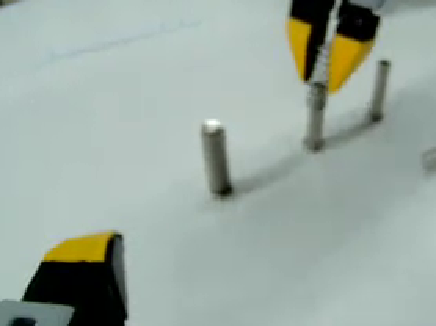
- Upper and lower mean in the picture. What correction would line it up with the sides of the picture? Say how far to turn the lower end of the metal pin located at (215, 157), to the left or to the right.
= Turn it 7° left
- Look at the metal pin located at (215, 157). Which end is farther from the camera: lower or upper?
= Lower
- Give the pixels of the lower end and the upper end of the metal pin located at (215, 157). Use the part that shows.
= (220, 195) and (211, 119)
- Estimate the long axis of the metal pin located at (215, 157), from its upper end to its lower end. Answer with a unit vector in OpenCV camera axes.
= [0.08, 0.73, 0.68]
